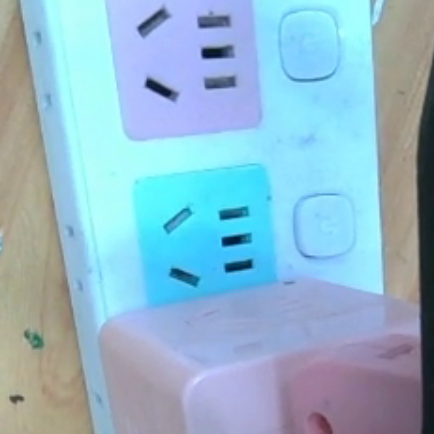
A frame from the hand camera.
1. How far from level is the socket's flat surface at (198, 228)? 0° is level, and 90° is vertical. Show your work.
Normal (right, down, forward): x=0.35, y=0.01, z=-0.94
Up: x=0.36, y=0.04, z=-0.93
Result: 2°
